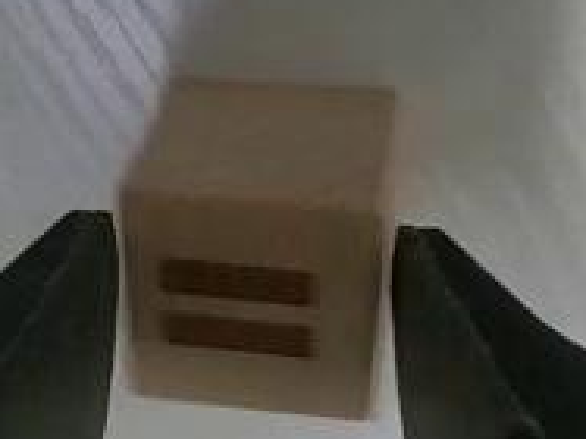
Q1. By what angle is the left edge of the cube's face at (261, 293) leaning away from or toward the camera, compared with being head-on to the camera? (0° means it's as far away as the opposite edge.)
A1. 12° away

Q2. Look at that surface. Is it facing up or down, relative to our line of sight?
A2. down

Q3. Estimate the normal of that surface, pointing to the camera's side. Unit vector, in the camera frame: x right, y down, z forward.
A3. x=-0.14, y=0.54, z=-0.83

